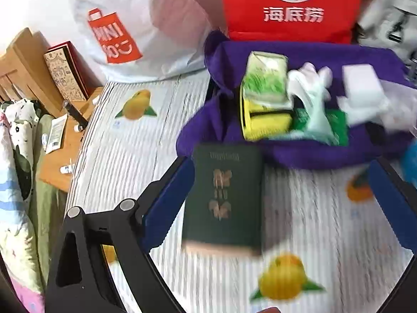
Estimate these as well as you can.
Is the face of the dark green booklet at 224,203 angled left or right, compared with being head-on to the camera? Left
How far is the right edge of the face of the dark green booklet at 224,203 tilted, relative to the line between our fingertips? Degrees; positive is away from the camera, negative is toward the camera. 2
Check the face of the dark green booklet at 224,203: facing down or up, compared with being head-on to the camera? Up
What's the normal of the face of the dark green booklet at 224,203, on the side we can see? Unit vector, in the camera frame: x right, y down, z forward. (-0.24, -0.38, -0.89)
